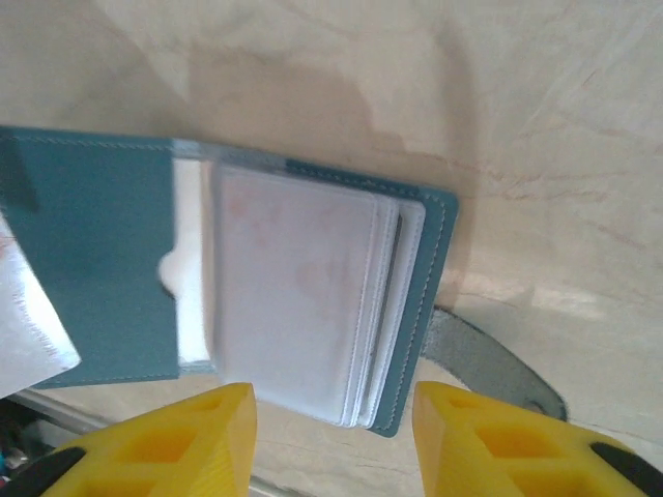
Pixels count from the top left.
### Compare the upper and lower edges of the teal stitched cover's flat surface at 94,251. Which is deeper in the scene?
lower

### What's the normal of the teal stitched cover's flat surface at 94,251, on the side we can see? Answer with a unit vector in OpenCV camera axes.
[0.42, 0.39, -0.82]

